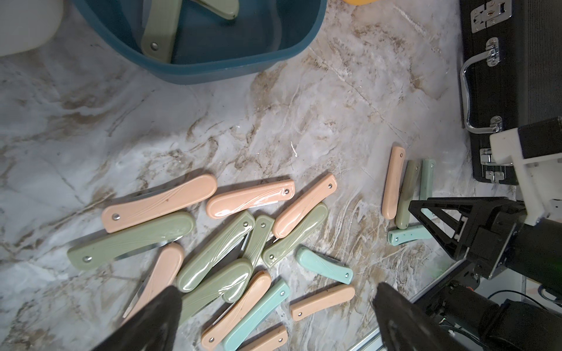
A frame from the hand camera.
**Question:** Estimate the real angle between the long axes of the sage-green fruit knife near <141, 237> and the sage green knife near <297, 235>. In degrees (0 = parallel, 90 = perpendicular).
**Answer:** 21 degrees

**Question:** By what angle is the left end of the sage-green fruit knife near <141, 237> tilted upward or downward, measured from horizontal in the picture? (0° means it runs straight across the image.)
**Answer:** downward by 20 degrees

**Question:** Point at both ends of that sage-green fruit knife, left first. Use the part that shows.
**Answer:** <69, 263> and <193, 219>

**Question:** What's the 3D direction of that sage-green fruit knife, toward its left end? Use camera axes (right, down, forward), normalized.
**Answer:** [-0.91, 0.28, -0.31]

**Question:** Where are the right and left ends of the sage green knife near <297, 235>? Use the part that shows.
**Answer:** <327, 207> and <265, 264>

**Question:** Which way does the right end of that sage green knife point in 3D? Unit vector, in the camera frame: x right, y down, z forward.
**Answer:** [0.78, -0.60, 0.20]

